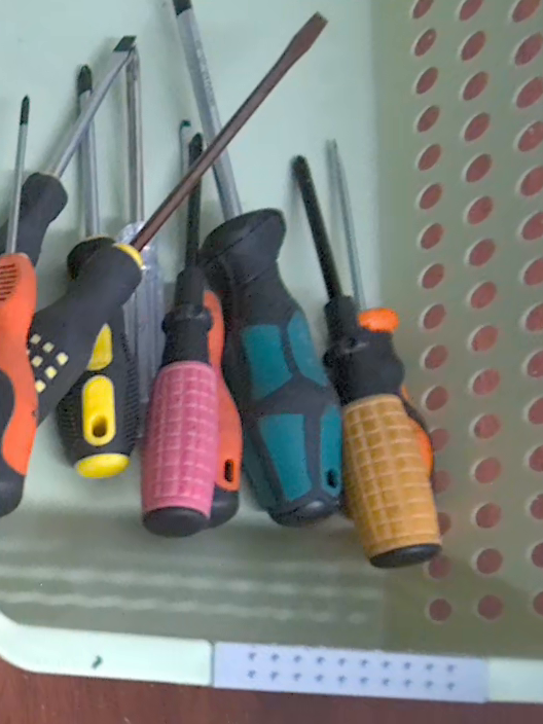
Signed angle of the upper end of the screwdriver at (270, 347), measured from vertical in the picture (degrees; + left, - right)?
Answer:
14
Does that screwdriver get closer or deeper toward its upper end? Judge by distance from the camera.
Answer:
deeper
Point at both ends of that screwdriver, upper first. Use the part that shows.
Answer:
(225, 164) and (313, 524)
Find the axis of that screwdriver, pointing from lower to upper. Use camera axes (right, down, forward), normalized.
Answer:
[-0.26, -0.92, 0.30]
